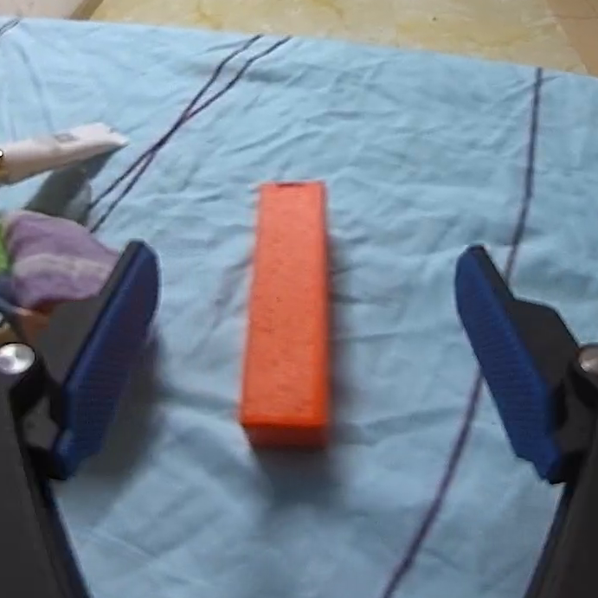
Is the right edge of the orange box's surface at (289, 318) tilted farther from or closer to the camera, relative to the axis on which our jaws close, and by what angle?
closer by 4°
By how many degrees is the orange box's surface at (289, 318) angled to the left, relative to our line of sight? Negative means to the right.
6
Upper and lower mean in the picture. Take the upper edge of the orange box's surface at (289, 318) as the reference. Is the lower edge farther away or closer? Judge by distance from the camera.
closer
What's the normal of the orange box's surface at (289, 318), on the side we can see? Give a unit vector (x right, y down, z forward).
[-0.08, -0.51, -0.86]
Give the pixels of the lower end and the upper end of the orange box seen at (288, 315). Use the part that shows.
(283, 447) and (293, 181)
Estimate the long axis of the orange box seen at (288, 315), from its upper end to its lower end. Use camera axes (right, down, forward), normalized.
[-0.02, 0.86, -0.51]
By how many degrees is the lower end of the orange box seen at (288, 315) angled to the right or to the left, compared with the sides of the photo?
left by 2°
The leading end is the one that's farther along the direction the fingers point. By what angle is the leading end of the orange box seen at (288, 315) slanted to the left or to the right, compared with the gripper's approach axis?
right by 1°
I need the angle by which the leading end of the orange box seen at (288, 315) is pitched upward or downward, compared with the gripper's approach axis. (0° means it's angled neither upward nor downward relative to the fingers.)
up by 26°
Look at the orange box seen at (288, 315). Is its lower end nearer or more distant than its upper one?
nearer
